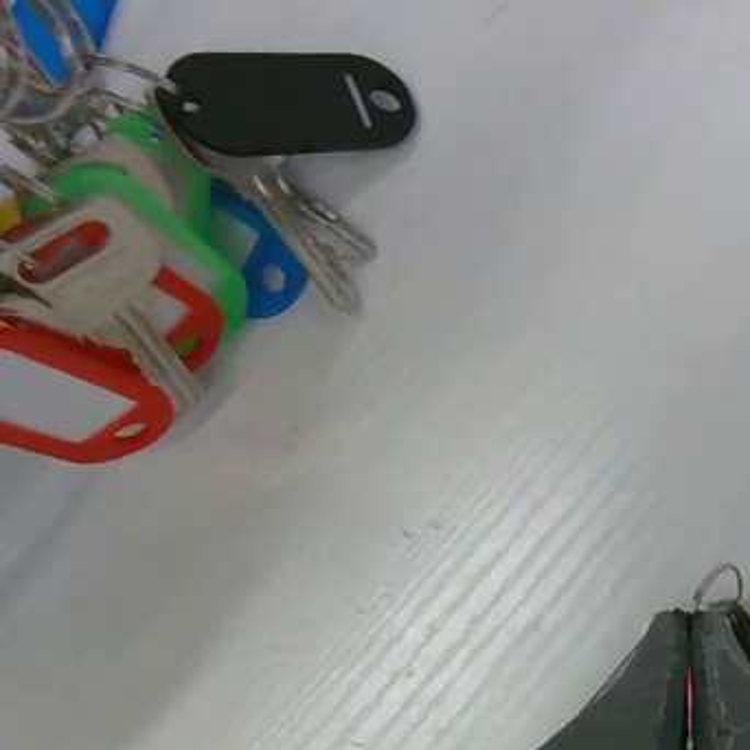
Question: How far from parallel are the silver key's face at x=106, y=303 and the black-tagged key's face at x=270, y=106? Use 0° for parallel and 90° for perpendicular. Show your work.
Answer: Normal (right, down, forward): (0.75, 0.32, -0.58)
Other normal: (0.26, -0.39, -0.88)
Result: 54 degrees.

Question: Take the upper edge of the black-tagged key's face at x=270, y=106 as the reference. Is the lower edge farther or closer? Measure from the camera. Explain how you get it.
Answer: Normal (right, down, forward): (0.26, -0.39, -0.88)
Result: Closer.

